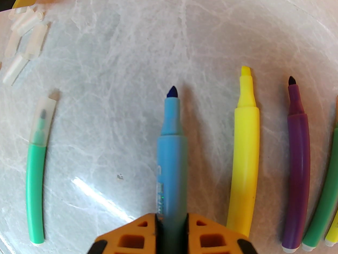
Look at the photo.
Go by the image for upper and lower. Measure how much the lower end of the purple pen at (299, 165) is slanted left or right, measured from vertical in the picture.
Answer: 0 degrees
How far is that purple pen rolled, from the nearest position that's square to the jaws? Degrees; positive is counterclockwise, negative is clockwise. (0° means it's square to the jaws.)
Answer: 3
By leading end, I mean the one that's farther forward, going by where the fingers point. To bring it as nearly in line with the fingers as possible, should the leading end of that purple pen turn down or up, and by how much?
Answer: turn it 55 degrees down
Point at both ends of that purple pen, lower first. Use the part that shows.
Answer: (287, 252) and (288, 76)
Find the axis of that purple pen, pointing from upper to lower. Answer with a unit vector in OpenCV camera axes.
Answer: [0.05, 0.99, -0.12]
